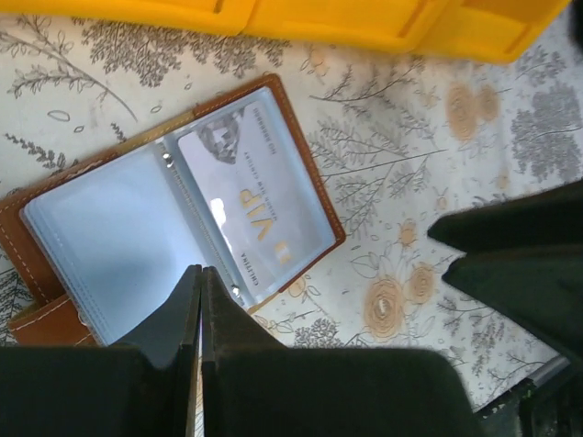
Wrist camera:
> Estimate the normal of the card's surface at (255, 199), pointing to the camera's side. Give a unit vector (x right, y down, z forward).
[0.65, -0.03, -0.76]
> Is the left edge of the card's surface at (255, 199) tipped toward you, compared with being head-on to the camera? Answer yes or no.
yes
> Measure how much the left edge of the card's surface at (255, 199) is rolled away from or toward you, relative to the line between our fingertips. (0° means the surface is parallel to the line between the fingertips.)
29° toward
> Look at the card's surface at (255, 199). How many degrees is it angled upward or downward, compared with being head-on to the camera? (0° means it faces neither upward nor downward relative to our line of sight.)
5° up
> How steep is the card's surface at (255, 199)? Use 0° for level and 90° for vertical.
0°
